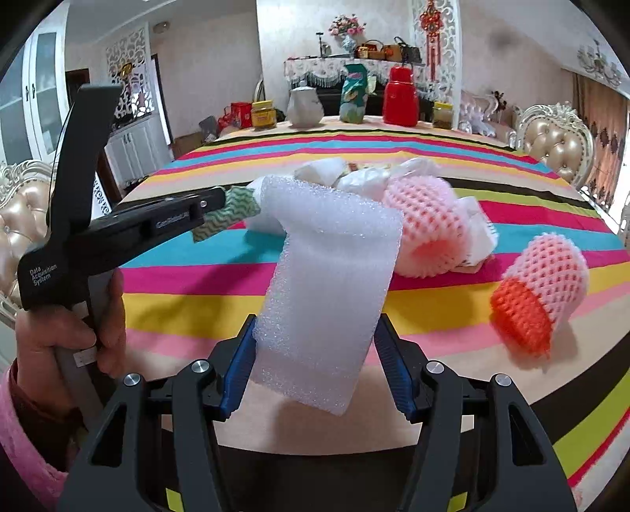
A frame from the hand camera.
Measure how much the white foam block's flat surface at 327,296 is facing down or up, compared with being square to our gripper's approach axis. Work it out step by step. Normal (right, down, forward): [-0.16, -0.14, -0.98]
Fingers: [0.01, -0.24, 0.97]
Result: 22° up
